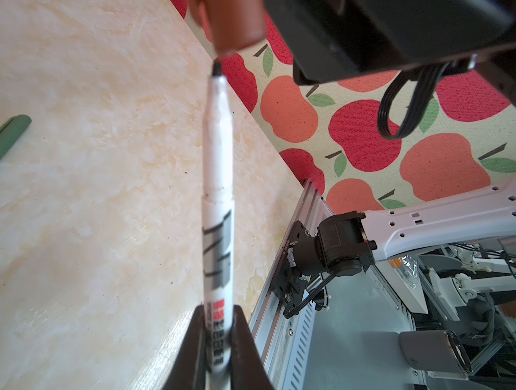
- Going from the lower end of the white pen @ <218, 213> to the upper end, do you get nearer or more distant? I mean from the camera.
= nearer
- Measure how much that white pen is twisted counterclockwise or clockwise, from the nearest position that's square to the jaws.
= 1° CCW
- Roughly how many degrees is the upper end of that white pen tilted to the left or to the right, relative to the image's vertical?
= 1° left
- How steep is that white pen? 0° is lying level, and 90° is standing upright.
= 37°
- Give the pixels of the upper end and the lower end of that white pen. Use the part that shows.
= <216, 60> and <219, 388>
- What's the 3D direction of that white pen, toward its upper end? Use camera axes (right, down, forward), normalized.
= x=0.04, y=-0.95, z=-0.30
